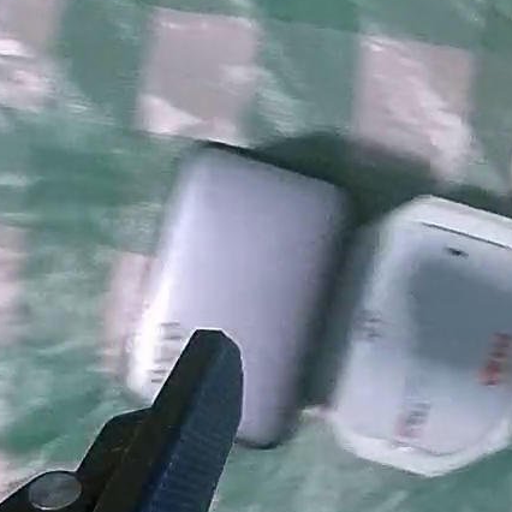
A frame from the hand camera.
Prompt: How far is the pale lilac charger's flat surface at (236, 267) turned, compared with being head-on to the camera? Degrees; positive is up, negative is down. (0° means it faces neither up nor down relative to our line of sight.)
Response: -7

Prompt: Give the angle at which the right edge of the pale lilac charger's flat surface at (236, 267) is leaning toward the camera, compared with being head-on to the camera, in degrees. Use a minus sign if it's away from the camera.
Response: 11

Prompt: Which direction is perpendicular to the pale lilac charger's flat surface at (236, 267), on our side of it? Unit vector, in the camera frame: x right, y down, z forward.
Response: [-0.16, 0.11, -0.98]

